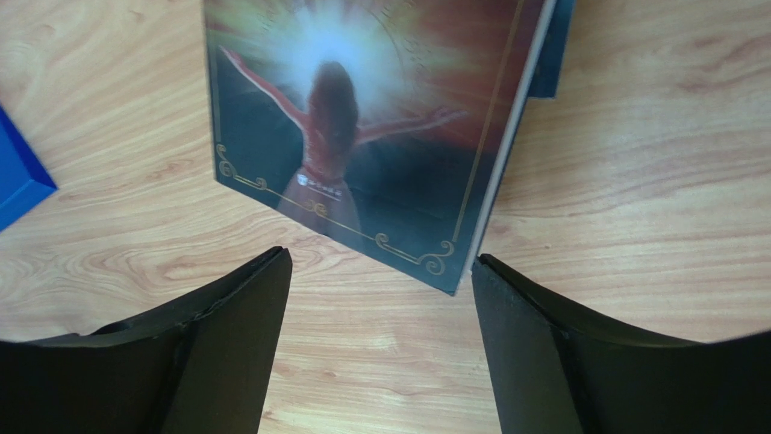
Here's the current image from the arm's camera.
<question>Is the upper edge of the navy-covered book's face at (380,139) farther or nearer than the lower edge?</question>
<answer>Nearer.</answer>
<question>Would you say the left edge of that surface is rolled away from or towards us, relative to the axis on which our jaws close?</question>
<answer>Away from us.</answer>
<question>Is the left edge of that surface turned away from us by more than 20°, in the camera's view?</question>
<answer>Yes.</answer>
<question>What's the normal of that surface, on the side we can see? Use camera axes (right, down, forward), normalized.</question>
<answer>[-0.46, 0.42, -0.79]</answer>
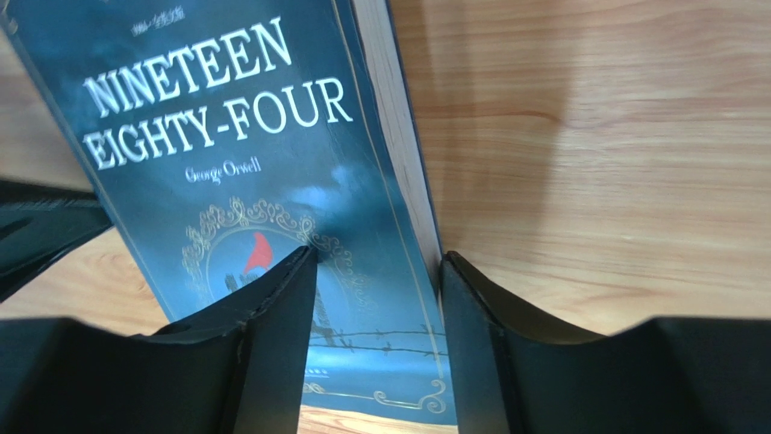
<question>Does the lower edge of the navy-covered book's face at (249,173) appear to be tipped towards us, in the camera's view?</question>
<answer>No.</answer>
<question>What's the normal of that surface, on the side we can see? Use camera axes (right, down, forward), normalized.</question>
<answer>[-0.26, 0.43, -0.86]</answer>
